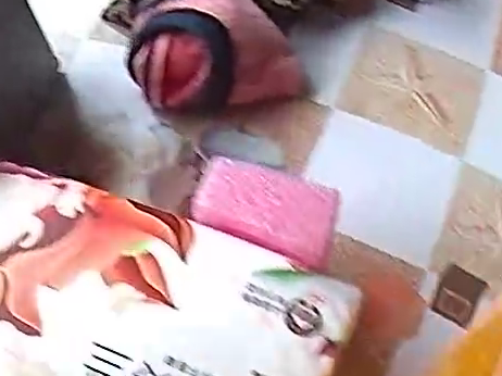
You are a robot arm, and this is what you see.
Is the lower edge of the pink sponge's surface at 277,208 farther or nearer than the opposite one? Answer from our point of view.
nearer
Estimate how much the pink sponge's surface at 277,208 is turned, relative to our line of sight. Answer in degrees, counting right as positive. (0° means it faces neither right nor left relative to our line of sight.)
-4
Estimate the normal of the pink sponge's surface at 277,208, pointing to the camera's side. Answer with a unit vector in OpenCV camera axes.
(-0.10, -0.41, -0.91)
